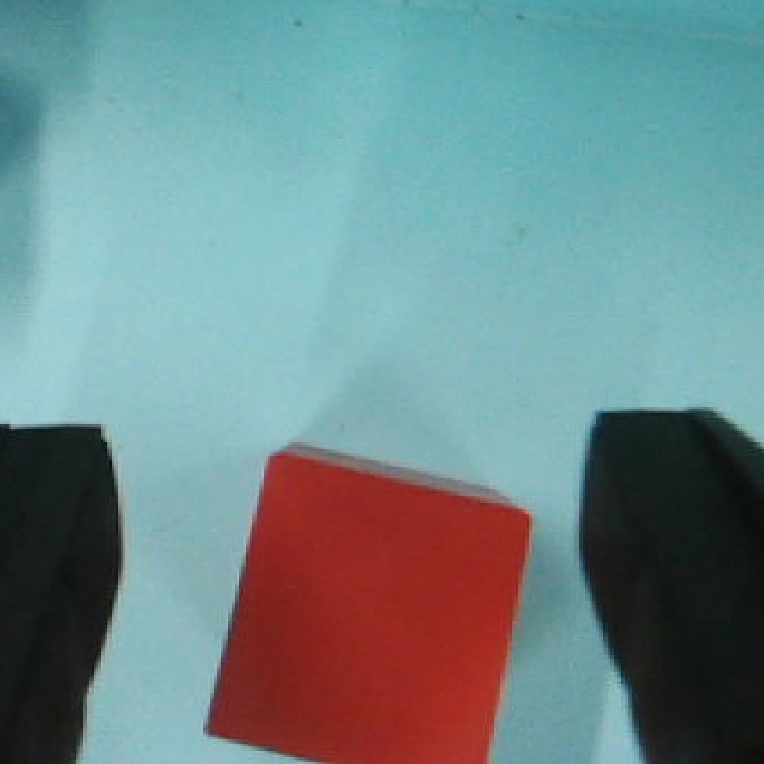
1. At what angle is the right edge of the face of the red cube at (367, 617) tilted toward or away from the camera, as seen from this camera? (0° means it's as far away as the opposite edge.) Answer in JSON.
{"direction": "away", "degrees": 1}
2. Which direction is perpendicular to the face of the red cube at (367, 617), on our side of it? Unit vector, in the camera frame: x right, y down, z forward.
(0.04, -0.05, -1.00)
